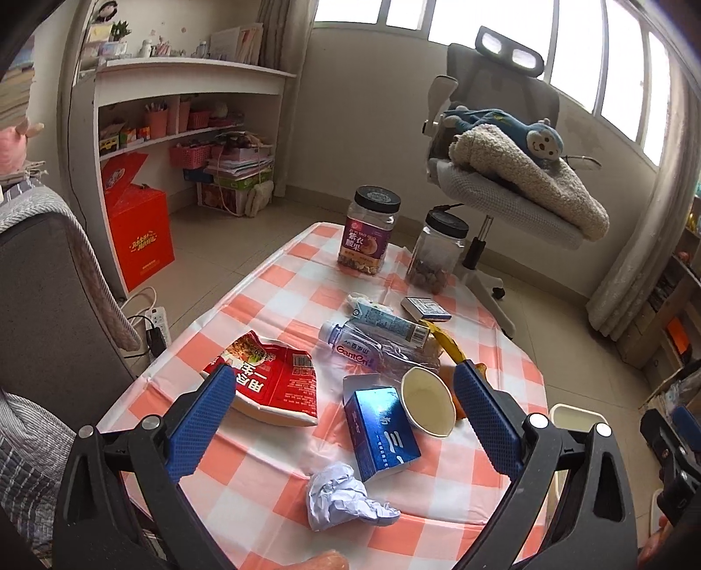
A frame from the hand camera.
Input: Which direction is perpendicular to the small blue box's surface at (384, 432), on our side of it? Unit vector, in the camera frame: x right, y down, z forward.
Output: (0.21, -0.80, -0.57)
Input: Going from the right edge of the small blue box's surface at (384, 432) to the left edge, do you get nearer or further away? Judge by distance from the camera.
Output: Nearer
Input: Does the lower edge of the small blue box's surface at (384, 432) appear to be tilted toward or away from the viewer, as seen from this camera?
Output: Toward
